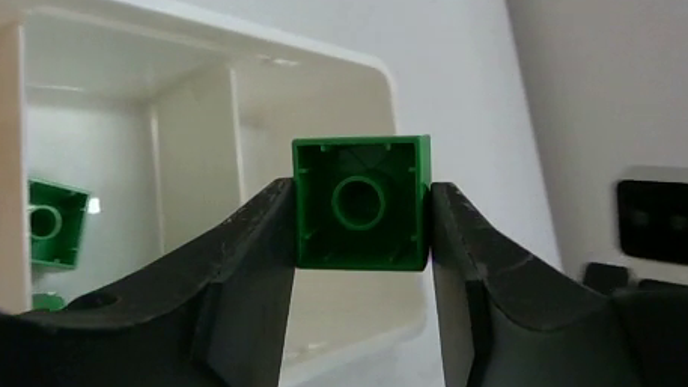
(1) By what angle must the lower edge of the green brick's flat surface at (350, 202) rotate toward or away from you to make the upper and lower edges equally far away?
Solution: Turn it away from me by 2°
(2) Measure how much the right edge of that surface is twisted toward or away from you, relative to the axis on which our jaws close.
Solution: Toward by 6°
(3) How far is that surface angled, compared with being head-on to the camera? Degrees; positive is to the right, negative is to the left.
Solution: -10
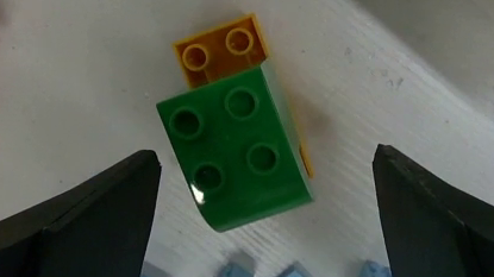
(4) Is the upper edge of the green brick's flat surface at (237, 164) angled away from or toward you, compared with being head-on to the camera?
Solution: Toward
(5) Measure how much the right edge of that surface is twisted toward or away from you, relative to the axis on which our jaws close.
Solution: Away by 3°
